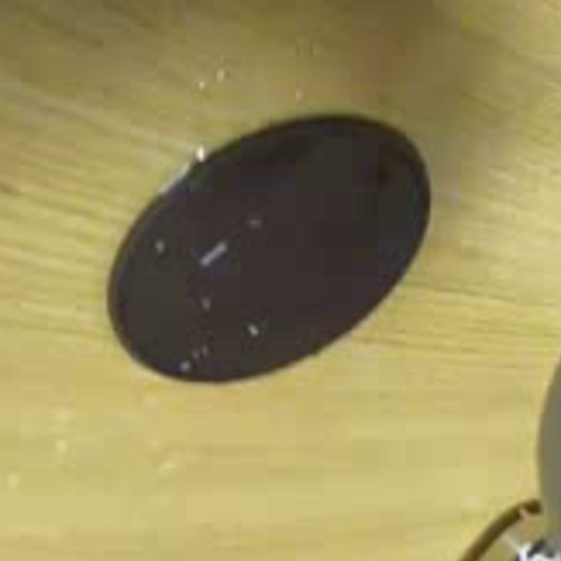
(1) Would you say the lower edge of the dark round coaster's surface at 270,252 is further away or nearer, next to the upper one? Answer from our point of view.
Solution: further away
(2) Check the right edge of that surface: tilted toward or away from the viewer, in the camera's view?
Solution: away
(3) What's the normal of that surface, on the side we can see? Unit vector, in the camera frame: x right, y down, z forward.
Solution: [0.48, 0.70, -0.53]
